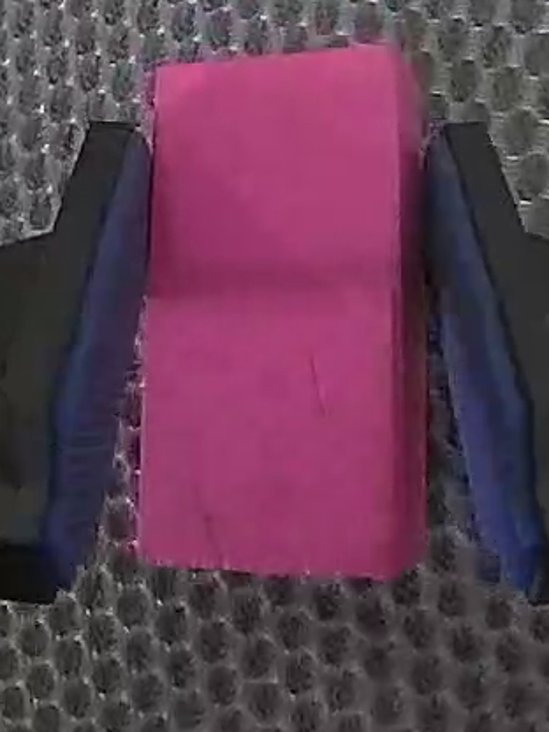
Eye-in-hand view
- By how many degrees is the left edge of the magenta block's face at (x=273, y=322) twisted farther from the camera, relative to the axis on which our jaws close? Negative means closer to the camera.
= 11
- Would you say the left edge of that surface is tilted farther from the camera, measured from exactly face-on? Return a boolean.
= True
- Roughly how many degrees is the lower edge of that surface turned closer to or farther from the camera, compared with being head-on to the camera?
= Closer to the camera by 5 deg
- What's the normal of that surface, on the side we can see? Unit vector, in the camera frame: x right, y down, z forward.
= (-0.19, -0.05, -0.98)
